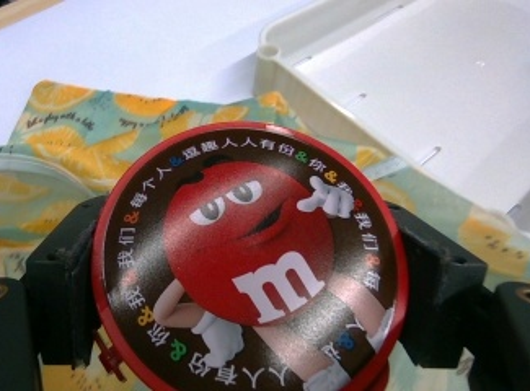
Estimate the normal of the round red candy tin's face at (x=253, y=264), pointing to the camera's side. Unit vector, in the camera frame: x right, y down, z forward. [0.20, -0.40, -0.89]
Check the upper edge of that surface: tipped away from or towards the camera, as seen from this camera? away from the camera
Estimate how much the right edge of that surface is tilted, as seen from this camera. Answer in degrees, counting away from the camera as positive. 10
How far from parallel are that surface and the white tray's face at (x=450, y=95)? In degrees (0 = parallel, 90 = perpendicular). 8 degrees
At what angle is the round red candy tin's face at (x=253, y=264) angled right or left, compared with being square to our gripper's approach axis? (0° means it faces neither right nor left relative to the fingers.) 4 degrees right
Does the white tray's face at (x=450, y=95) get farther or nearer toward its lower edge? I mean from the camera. nearer
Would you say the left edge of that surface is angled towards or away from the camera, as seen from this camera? towards the camera
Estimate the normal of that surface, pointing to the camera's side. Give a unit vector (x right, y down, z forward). [0.12, -0.51, -0.85]
